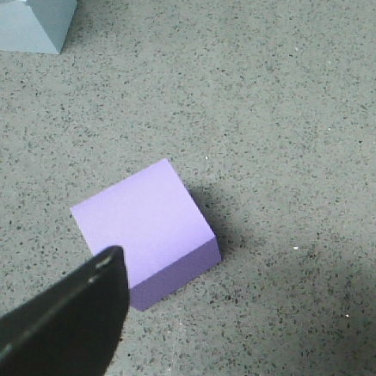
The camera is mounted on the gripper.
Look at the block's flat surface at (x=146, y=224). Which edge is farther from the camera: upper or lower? the upper edge
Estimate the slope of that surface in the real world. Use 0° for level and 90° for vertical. 0°
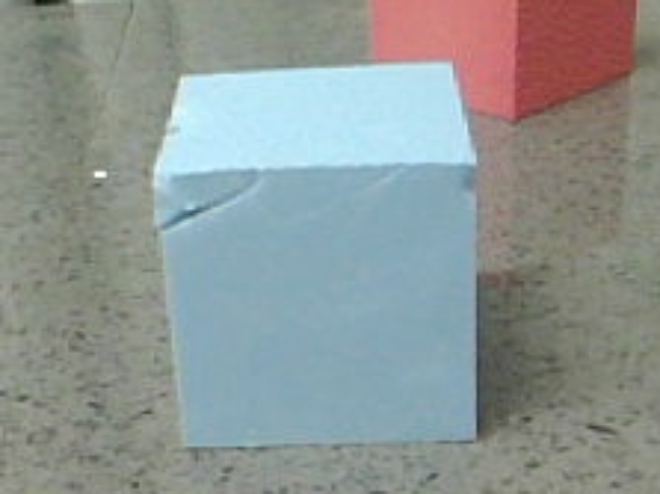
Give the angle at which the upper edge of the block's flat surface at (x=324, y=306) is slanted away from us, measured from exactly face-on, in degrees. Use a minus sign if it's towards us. -25
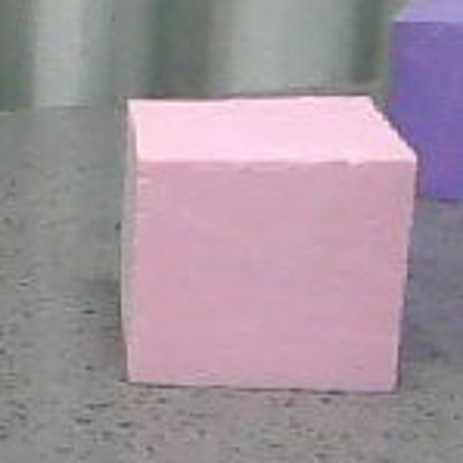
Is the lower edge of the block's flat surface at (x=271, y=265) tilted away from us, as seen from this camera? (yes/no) yes
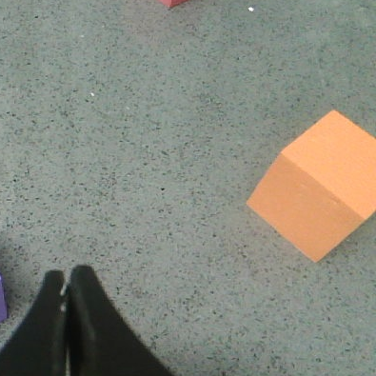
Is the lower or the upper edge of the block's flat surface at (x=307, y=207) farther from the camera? the lower edge
